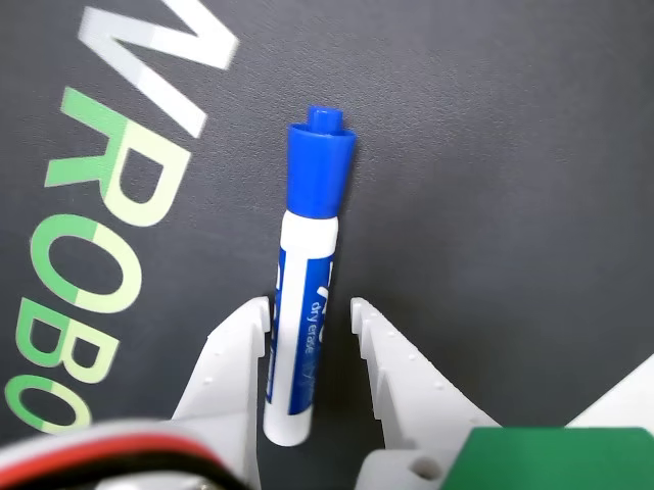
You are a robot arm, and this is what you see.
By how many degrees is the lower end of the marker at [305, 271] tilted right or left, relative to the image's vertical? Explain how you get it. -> Ends: lower [283, 445]; upper [325, 107]
Result: 7° left
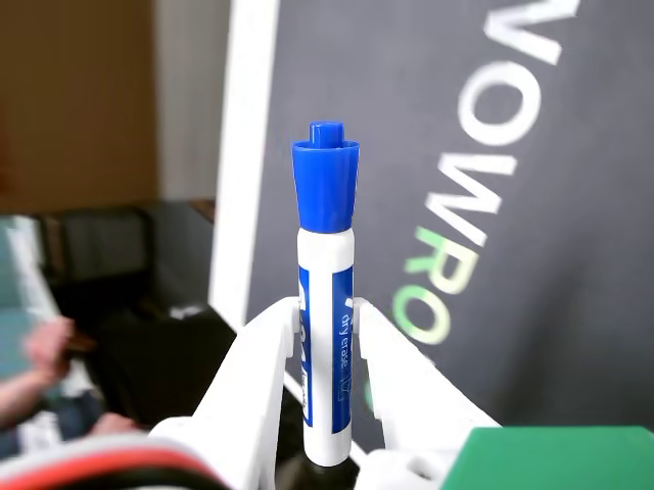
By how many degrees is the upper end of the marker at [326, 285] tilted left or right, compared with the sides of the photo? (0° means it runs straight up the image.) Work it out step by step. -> Ends: upper [327, 122]; lower [324, 466]
Result: 1° right
